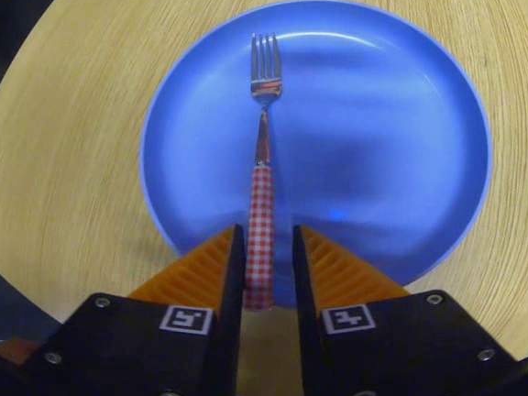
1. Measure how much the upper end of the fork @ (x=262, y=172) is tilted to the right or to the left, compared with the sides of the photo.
Right by 2 deg.
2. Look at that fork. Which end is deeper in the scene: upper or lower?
Upper.
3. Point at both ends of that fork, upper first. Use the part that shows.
(x=268, y=33) and (x=257, y=309)
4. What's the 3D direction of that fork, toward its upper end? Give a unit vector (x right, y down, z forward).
x=0.03, y=-0.94, z=0.33
